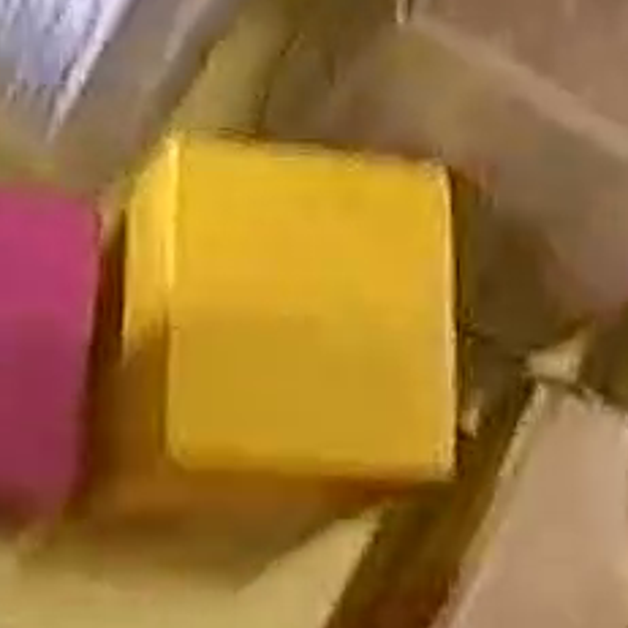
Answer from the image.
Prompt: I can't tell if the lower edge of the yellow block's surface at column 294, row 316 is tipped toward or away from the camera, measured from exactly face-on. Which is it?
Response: Toward

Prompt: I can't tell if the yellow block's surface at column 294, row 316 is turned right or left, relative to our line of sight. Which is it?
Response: Right

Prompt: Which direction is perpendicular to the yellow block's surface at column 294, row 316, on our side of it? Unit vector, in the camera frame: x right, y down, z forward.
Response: [0.38, -0.22, -0.90]

